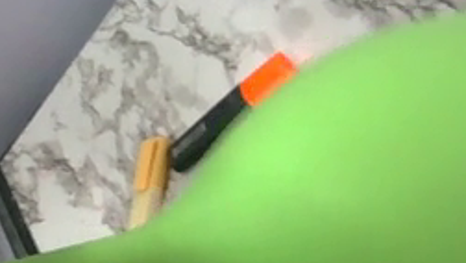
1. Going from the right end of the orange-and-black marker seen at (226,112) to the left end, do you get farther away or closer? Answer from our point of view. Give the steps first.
Ends: left (168,163); right (287,58)
Axis, right to left (right, down, forward): x=-0.70, y=0.62, z=0.35
Result: Farther away
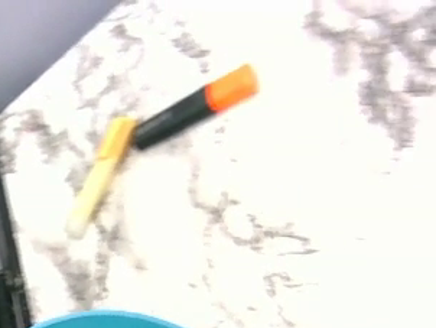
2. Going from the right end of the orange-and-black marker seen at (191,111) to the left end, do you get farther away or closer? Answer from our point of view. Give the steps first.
Ends: left (132,141); right (256,77)
Axis, right to left (right, down, forward): x=-0.89, y=0.36, z=0.27
Result: Farther away
